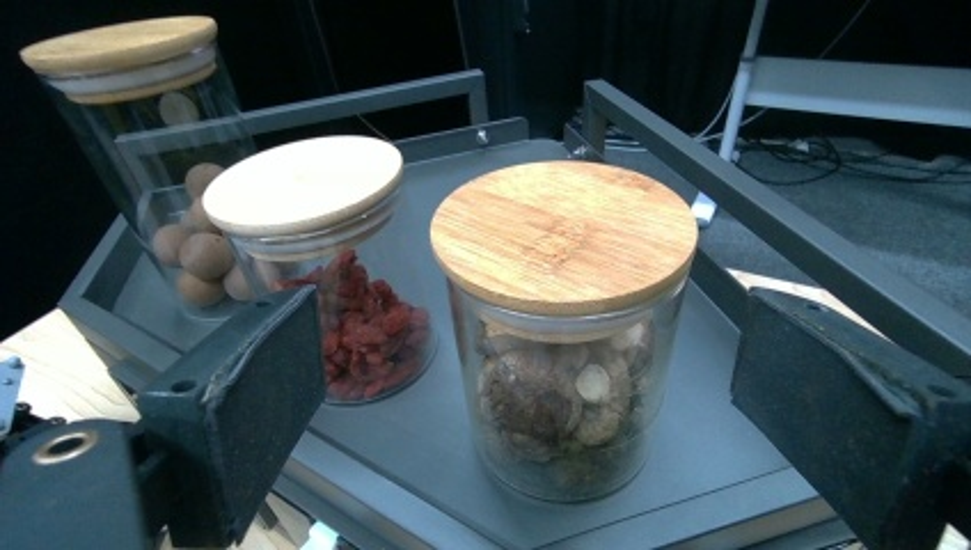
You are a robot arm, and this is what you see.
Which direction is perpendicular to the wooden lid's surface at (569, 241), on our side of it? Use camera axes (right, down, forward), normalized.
[-0.08, -0.79, -0.61]
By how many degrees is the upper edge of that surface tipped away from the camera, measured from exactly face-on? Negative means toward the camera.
56
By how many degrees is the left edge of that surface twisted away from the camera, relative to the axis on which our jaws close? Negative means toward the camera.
5
